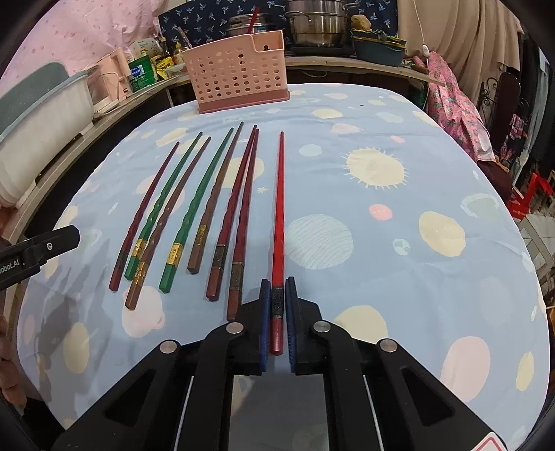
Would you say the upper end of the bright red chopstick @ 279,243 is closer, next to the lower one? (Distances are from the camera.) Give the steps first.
Ends: upper 282,131; lower 276,355
Axis, lower to upper (right, down, forward): [0.03, -0.73, 0.68]
Result: no
